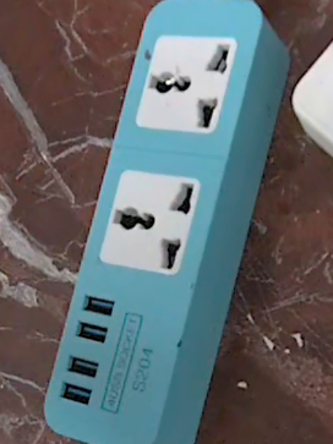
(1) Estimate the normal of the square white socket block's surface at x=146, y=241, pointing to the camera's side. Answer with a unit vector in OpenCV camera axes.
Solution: x=-0.44, y=-0.31, z=-0.84
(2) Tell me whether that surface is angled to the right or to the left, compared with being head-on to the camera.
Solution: to the left
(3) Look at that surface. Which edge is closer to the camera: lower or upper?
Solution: the lower edge
